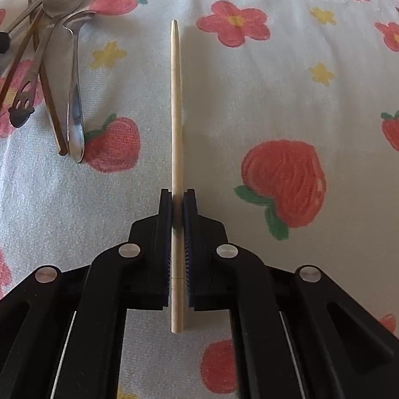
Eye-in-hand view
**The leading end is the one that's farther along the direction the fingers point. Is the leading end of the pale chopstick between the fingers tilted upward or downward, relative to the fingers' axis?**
up

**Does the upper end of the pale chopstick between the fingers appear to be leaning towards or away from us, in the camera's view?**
away

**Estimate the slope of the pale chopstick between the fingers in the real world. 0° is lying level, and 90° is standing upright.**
1°

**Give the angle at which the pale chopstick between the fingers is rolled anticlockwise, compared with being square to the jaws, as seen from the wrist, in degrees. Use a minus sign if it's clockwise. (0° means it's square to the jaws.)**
1

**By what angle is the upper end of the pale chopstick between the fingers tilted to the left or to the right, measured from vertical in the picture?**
left by 1°

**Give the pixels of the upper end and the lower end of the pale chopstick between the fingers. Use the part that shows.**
(175, 20) and (179, 333)

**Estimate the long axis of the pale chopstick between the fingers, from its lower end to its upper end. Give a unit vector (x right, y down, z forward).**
[-0.04, -0.97, 0.24]

